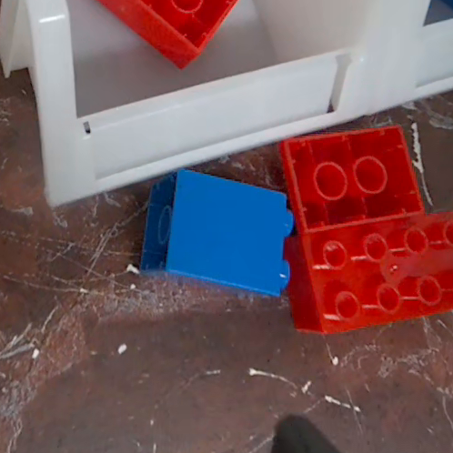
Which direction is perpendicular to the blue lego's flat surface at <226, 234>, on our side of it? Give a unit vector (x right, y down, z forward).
x=0.39, y=-0.10, z=-0.91

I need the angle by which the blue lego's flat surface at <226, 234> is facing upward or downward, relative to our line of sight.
Upward by 5°

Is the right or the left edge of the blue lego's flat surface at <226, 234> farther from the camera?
The right edge

